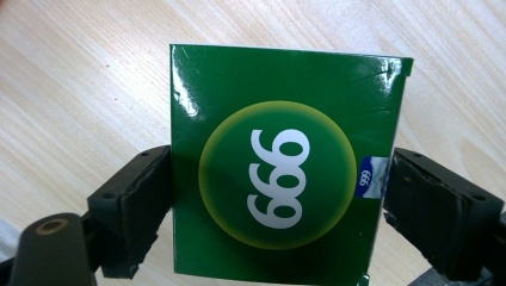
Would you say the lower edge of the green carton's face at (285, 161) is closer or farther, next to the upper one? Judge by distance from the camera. Farther.
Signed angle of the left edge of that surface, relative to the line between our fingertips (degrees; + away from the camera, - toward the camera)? 3
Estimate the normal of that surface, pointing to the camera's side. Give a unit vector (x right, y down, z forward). x=-0.05, y=0.24, z=-0.97
